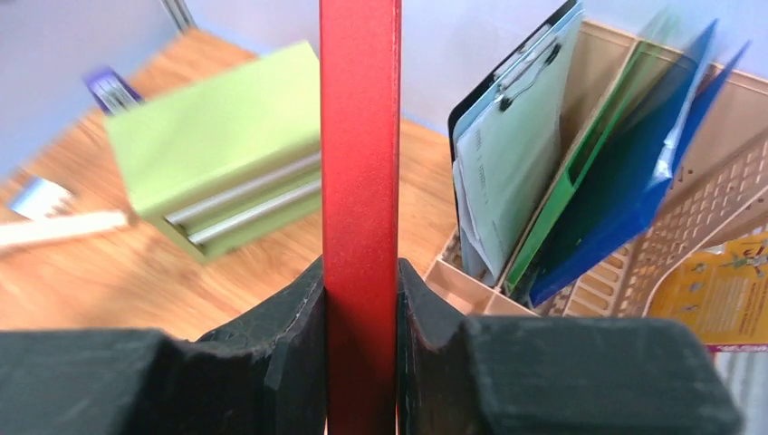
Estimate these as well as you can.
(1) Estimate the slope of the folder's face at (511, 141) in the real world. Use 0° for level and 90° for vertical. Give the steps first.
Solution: Normal (right, down, forward): x=0.68, y=0.40, z=-0.61
Up: x=-0.03, y=-0.46, z=-0.89
Result: 70°
